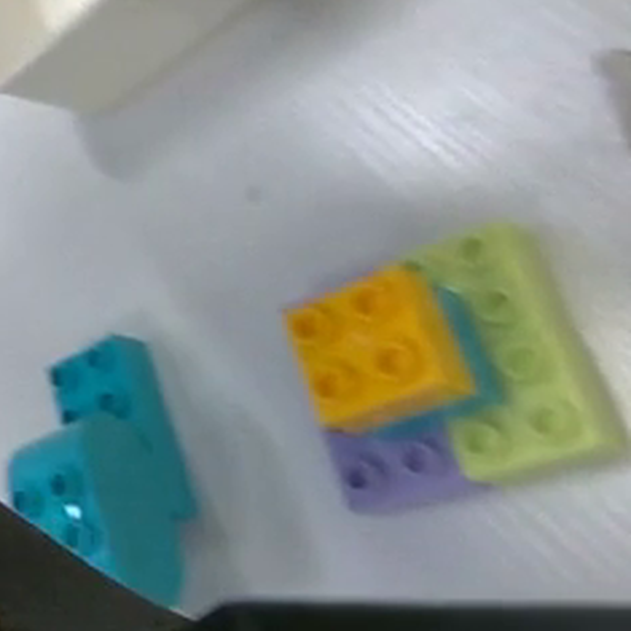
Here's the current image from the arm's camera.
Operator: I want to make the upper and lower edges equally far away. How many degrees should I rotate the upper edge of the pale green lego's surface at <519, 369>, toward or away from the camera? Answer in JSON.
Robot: {"turn": "toward", "degrees": 6}
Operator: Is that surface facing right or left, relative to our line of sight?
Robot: left
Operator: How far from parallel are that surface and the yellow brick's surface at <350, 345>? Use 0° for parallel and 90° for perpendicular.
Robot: 4 degrees
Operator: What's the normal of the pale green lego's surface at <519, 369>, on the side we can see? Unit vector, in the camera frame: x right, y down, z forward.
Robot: x=-0.40, y=-0.13, z=-0.91
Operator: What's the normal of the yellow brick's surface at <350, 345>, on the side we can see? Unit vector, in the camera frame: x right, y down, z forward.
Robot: x=-0.40, y=-0.21, z=-0.89
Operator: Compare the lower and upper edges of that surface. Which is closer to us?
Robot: lower
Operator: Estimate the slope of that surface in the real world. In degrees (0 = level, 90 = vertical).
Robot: 3 degrees
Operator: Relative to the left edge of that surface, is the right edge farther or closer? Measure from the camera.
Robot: closer
